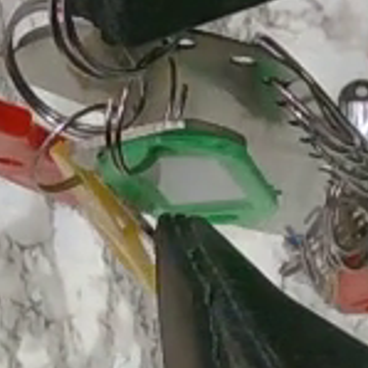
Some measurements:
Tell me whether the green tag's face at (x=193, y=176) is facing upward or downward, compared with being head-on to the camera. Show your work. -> Normal (right, down, forward): (0.37, 0.70, -0.61)
Result: downward
